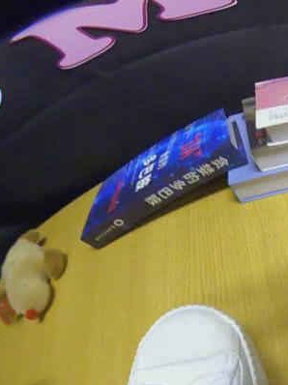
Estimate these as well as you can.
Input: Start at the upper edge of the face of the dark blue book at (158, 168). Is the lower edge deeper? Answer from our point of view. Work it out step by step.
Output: Normal (right, down, forward): [-0.72, -0.60, -0.36]
Result: no
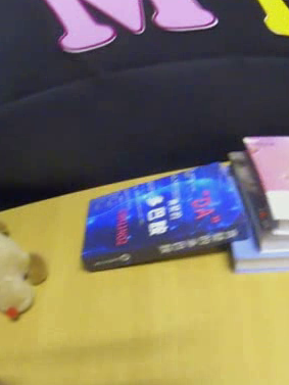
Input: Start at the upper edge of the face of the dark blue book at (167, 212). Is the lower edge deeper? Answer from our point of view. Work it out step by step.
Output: Normal (right, down, forward): [-0.38, -0.76, -0.53]
Result: no
